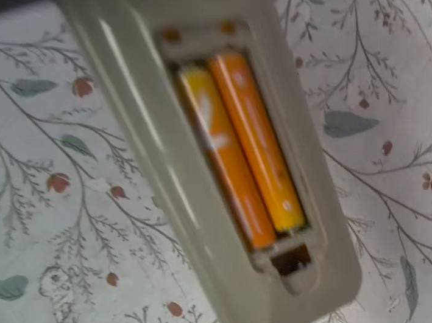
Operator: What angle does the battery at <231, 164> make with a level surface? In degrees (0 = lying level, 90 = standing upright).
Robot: 31 degrees
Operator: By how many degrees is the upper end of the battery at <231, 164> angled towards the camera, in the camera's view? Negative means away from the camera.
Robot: -5
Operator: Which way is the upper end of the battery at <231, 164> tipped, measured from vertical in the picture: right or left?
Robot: Left
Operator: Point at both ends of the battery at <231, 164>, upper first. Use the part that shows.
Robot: <190, 64> and <265, 248>
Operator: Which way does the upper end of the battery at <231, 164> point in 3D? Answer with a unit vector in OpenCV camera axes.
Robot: [-0.33, -0.94, 0.10]
